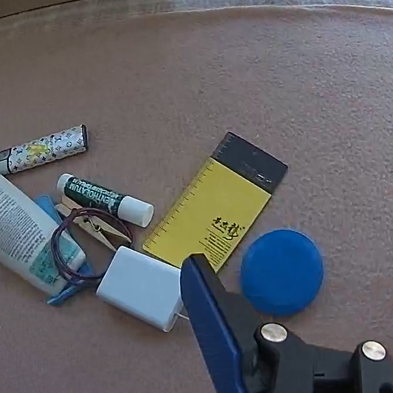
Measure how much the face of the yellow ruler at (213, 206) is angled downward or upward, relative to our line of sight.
up by 20°
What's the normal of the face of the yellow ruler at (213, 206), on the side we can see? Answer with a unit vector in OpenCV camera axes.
x=-0.13, y=-0.37, z=-0.92
